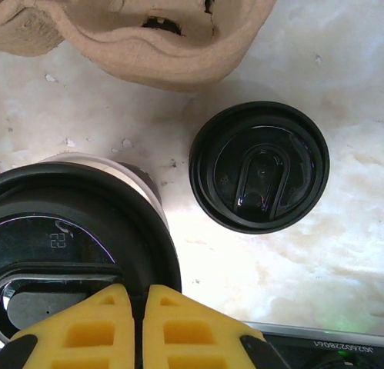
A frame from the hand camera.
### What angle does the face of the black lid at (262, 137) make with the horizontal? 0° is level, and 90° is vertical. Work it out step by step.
Normal (right, down, forward): [0.05, 0.19, -0.98]
Up: [0.02, 0.15, -0.99]
Result: 3 deg

